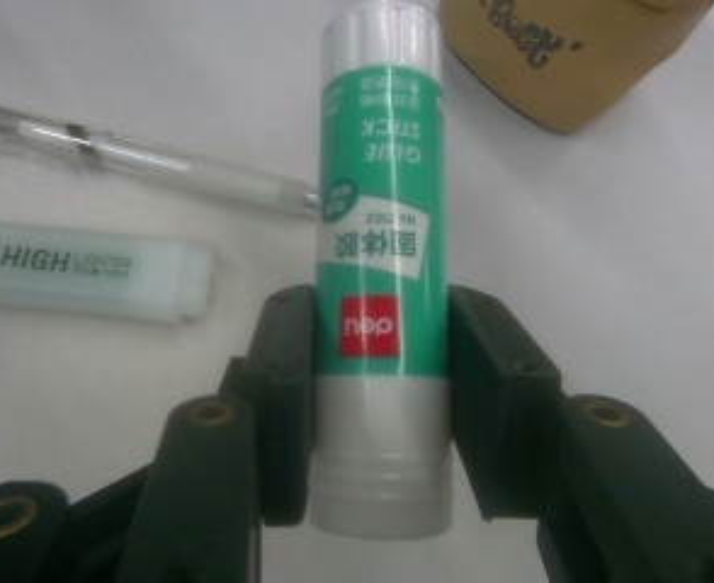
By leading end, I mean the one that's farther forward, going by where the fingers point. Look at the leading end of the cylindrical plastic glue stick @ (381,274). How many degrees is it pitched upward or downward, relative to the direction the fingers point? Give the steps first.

Ends: upper (381,1); lower (381,538)
Axis, lower to upper (right, down, forward): (0.01, -0.98, 0.17)
Fingers: (-0.05, -0.31, 0.95)
Result: 62° up

